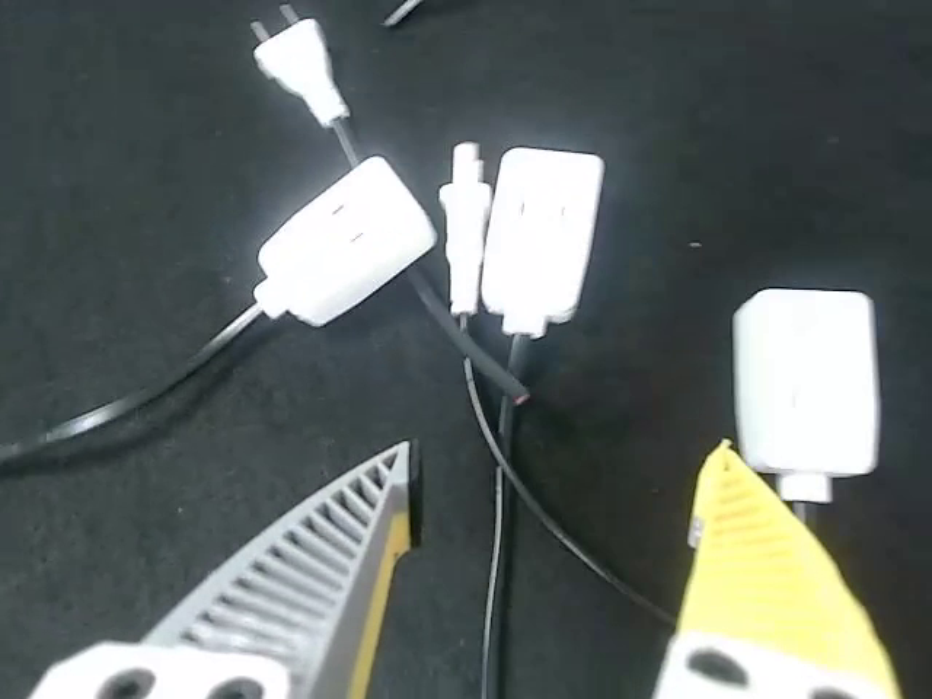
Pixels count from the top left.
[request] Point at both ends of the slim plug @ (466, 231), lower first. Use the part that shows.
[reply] (464, 315) and (467, 143)
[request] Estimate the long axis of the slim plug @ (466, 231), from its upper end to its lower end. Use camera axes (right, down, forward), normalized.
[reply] (-0.02, 1.00, 0.09)
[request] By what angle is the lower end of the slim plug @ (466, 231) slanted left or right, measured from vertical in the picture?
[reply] left by 1 deg
